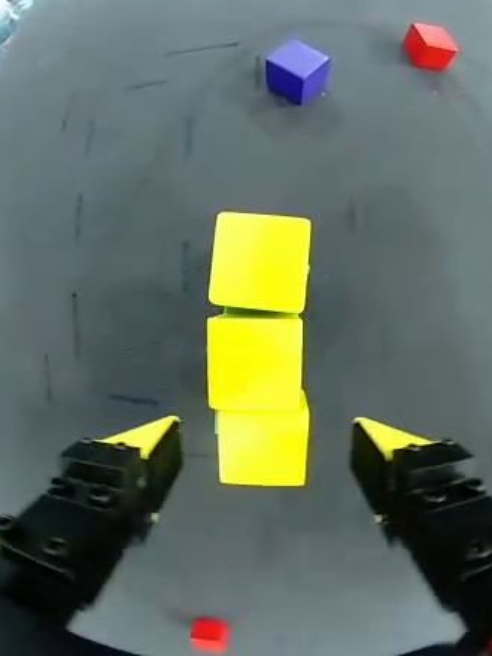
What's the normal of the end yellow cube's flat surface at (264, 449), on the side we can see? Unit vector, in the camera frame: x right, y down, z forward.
x=-0.09, y=0.07, z=-0.99
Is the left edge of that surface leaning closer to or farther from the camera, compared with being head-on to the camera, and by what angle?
2° farther.
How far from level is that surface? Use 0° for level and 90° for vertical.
1°.
